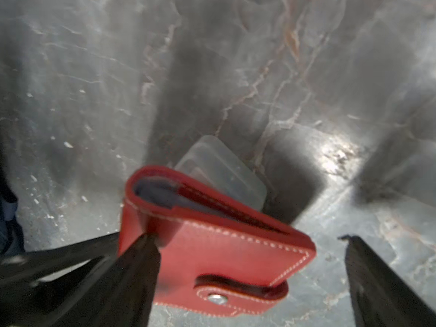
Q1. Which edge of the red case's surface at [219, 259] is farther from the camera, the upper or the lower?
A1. Lower

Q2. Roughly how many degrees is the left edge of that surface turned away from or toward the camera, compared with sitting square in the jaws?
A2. 3° away

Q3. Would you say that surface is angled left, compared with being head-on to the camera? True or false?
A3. True

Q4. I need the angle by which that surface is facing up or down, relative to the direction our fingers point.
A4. 8° down

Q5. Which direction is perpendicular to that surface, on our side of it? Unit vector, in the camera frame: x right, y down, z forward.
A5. x=-0.16, y=0.73, z=-0.67

